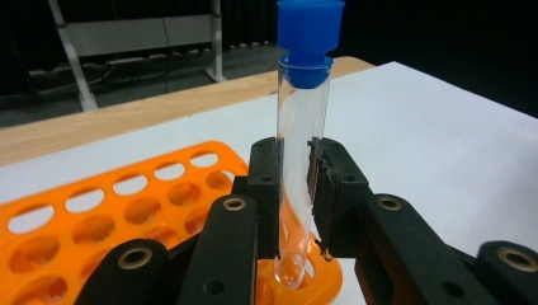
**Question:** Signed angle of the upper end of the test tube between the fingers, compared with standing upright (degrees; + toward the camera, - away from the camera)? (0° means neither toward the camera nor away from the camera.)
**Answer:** -6

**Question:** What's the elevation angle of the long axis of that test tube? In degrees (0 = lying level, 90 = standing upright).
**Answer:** 81 deg.

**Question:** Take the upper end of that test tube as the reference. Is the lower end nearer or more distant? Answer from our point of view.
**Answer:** More distant.

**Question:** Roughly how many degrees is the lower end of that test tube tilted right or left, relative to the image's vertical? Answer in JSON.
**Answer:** {"direction": "left", "degrees": 4}

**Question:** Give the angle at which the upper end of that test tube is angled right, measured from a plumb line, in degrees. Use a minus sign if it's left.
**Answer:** -7

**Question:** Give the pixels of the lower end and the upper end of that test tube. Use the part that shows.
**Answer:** (290, 287) and (307, 56)

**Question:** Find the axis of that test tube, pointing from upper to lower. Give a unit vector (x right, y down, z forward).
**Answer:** (0.00, 0.85, 0.52)

